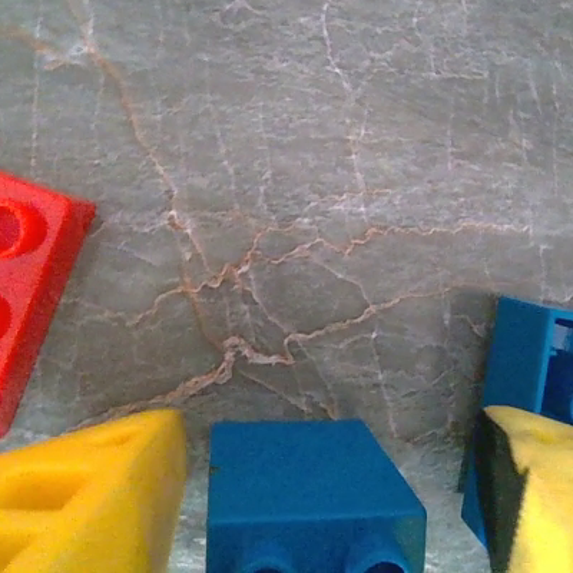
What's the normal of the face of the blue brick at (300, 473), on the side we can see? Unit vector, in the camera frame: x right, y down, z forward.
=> [0.04, -0.99, -0.13]
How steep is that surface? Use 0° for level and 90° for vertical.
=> 89 deg
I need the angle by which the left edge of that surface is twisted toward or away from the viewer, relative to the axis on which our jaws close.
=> 4 deg toward
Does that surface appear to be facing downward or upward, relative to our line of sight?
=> up
